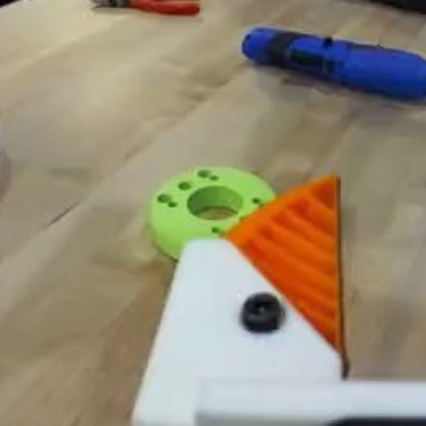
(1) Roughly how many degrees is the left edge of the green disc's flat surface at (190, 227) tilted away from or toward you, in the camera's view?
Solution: away by 6 degrees
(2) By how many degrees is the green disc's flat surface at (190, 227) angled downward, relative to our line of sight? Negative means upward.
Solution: -48
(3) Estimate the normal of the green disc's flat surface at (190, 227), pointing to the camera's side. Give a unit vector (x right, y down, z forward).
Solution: x=-0.05, y=-0.76, z=-0.65
